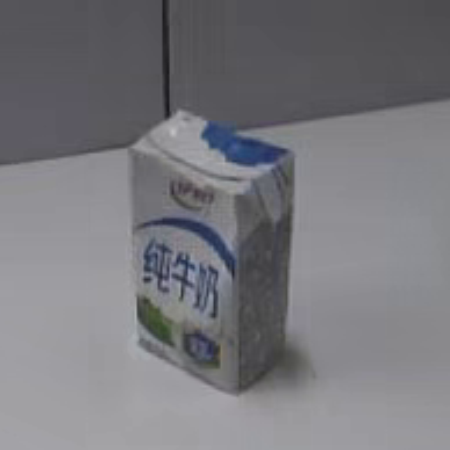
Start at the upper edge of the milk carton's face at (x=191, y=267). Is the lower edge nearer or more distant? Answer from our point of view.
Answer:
more distant
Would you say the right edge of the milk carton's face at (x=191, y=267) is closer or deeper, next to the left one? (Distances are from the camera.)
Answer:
closer
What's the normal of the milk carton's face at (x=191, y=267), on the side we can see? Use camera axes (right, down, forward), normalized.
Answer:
(-0.65, 0.34, -0.68)
